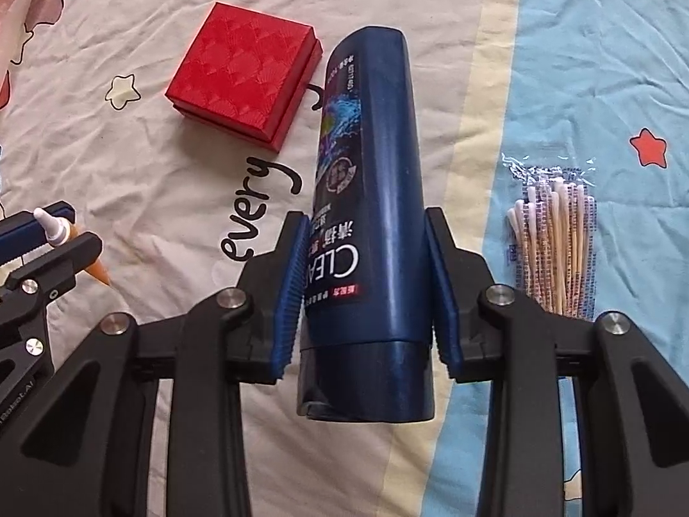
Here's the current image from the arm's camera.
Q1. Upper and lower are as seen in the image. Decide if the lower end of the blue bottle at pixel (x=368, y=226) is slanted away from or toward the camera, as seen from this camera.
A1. toward

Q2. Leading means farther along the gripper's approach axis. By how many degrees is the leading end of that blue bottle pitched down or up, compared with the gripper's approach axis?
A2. 35 degrees up

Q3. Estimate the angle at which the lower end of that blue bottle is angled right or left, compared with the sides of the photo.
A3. 1 degree right

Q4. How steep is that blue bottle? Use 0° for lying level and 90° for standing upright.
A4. 21 degrees

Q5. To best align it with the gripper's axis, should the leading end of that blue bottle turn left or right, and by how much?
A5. turn it 1 degree right

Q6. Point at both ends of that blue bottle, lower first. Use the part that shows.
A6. (x=371, y=422) and (x=364, y=26)

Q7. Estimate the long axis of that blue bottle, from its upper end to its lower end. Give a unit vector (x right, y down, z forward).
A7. (-0.02, 0.94, -0.35)

